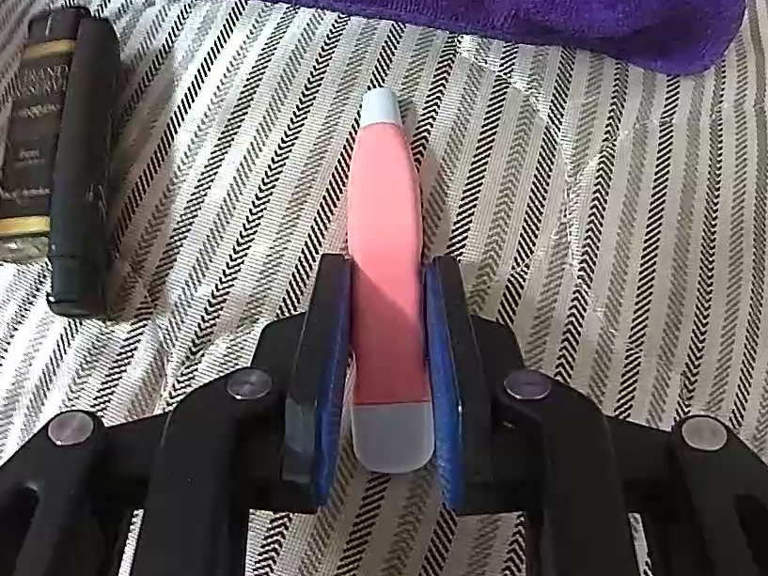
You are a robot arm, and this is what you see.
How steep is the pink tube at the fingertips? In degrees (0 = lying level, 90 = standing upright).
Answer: 2 degrees
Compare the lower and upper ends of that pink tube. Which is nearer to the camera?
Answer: lower
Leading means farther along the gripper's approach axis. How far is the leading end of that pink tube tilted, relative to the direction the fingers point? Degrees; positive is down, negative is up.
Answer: -43
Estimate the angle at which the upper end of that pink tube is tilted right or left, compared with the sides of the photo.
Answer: 2 degrees left
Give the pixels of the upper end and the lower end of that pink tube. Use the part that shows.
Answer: (380, 87) and (393, 474)
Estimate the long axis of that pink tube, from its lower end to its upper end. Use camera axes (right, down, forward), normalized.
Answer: (-0.03, -0.96, 0.27)
